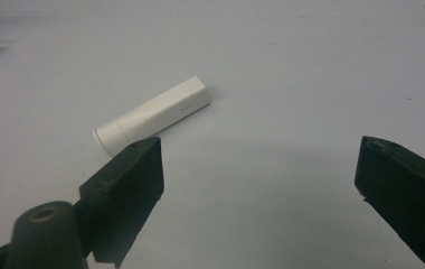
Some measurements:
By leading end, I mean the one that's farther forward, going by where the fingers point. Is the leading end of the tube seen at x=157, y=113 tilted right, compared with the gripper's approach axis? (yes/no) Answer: Yes.
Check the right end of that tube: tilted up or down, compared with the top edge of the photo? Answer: Up.
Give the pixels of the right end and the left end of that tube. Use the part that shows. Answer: x=208, y=86 and x=100, y=144
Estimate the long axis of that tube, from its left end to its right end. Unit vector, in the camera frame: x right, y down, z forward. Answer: x=0.84, y=-0.50, z=0.18
